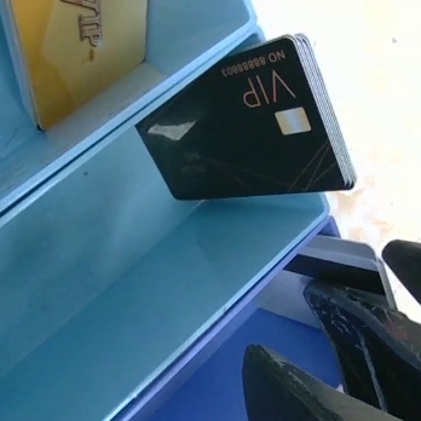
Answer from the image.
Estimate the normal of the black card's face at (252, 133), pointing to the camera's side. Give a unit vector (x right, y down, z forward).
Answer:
[-0.56, 0.60, -0.57]
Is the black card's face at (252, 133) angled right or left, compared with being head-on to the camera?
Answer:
Left.
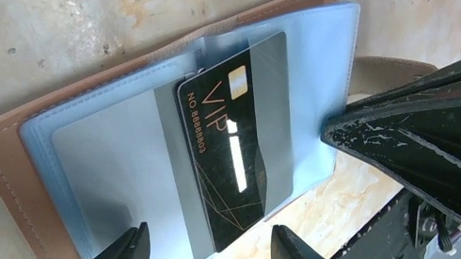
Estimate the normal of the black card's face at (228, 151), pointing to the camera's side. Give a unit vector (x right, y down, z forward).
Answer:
[0.62, 0.30, -0.73]
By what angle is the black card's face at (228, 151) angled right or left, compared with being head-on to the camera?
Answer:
41° right.
